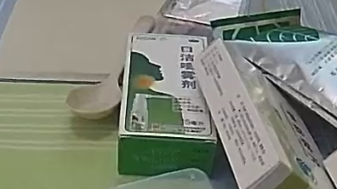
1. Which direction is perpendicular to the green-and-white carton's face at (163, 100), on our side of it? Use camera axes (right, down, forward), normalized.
x=0.06, y=-0.80, z=-0.59
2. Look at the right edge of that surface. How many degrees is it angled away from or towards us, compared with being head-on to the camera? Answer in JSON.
{"direction": "away", "degrees": 5}
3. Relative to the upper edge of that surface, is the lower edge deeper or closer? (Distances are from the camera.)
Closer.
